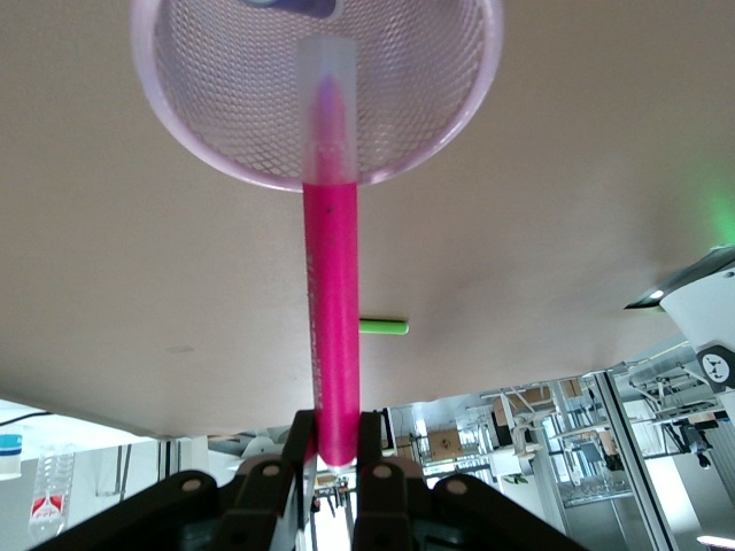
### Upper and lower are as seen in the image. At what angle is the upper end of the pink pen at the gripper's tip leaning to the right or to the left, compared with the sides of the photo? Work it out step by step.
Ends: upper (323, 36); lower (341, 469)
Result: left by 2°

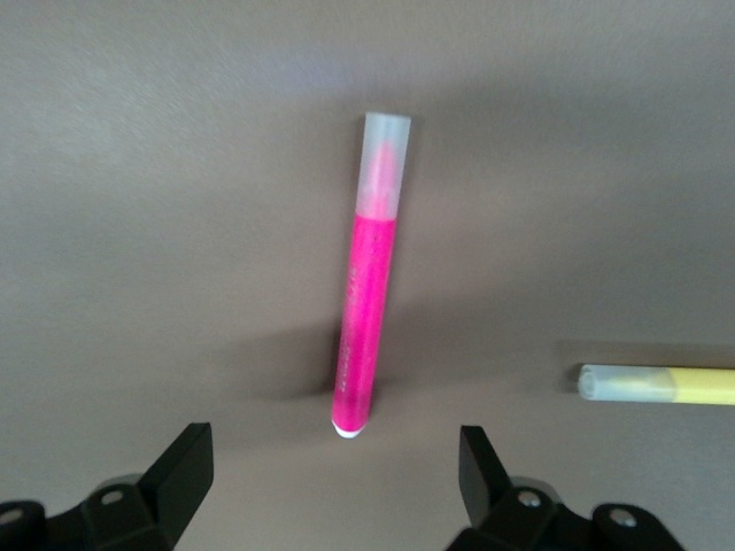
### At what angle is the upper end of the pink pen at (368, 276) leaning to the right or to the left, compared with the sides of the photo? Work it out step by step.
Ends: upper (389, 114); lower (346, 438)
Result: right by 8°

